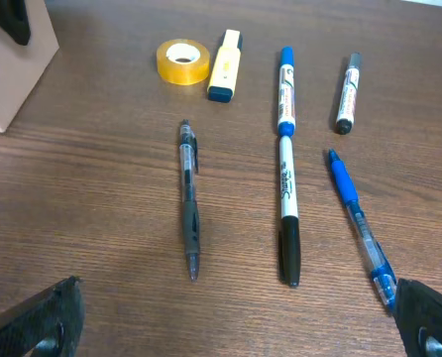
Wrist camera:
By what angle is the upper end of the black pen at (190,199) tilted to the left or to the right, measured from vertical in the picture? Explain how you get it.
Ends: upper (187,120); lower (193,281)
Result: Left by 2 degrees
